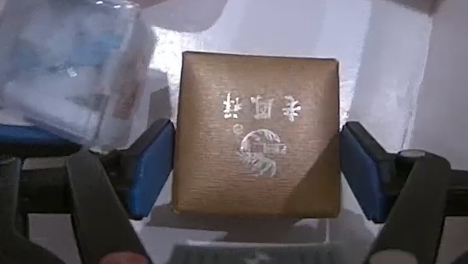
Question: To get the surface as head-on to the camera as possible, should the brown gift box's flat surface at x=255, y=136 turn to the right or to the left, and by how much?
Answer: turn it 4° left

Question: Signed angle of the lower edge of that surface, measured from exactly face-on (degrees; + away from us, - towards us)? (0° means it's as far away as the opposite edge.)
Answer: -8

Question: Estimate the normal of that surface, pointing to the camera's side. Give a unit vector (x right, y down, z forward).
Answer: (0.02, -0.15, -0.99)

